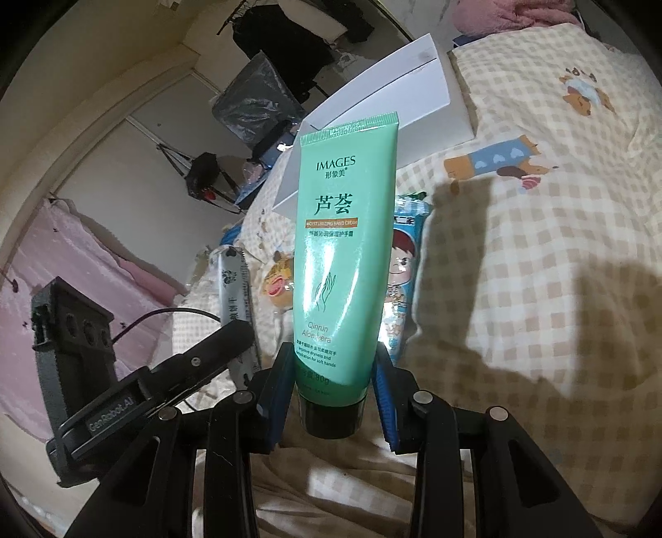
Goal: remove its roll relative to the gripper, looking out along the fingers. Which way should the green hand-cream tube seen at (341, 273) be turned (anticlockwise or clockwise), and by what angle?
turn it anticlockwise by 3°
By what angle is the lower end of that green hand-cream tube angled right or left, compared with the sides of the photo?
left by 3°
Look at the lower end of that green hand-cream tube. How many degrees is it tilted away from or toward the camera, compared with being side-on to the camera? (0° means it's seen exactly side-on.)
away by 5°
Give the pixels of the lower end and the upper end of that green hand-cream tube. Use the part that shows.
(330, 439) and (350, 107)
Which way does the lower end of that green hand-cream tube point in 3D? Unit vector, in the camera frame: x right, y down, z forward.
[-0.06, 1.00, 0.05]
